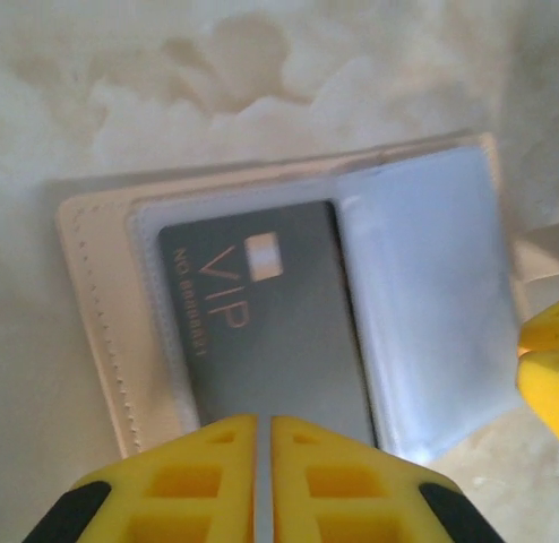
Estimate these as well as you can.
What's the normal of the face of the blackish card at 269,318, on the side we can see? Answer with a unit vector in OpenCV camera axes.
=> x=0.48, y=-0.08, z=-0.87
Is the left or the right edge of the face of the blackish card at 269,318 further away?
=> Right.
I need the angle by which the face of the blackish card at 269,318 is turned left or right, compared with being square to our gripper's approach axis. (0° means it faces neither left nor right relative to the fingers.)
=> Right by 30 degrees.
